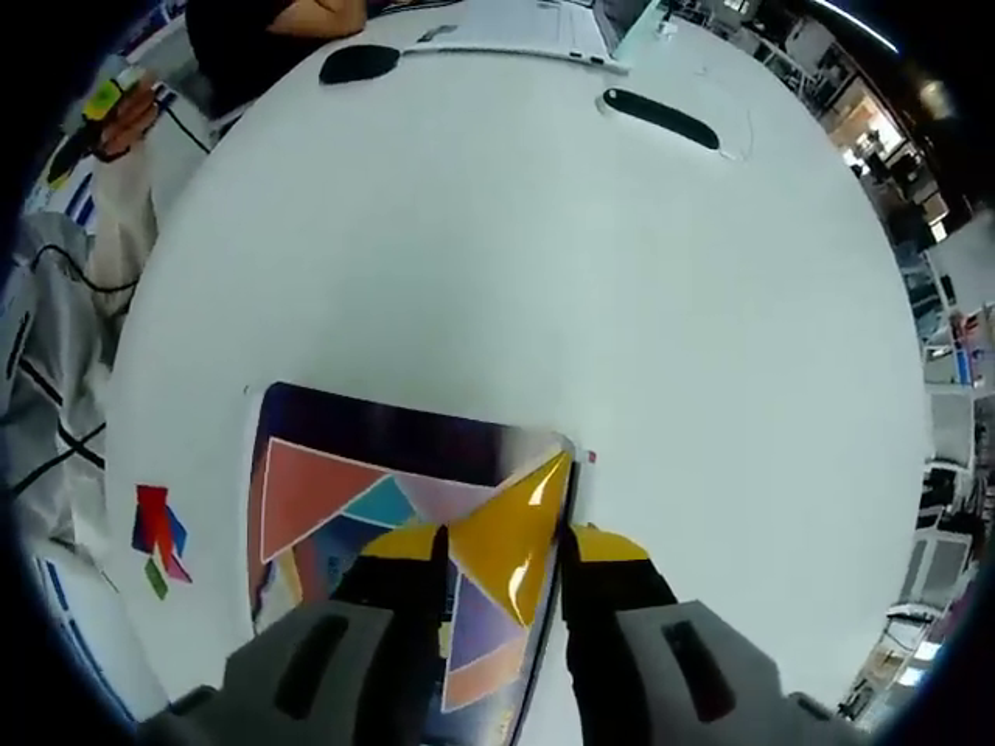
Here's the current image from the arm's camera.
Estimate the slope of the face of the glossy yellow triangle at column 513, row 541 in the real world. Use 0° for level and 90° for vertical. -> 3°
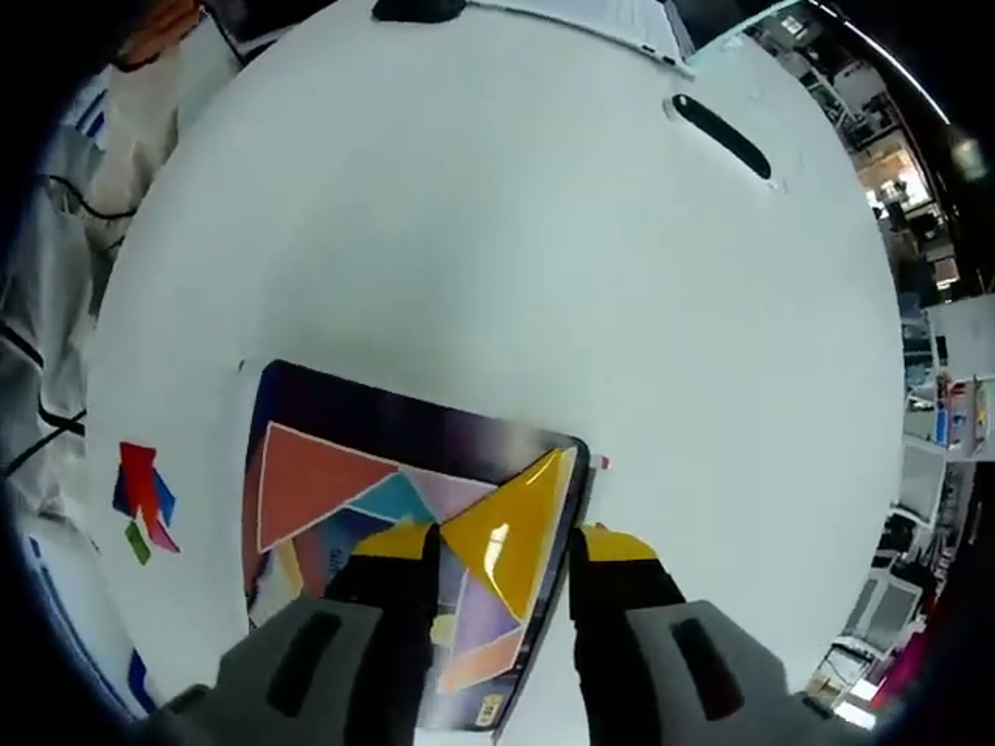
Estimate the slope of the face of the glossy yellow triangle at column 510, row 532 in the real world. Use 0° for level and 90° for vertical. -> 2°
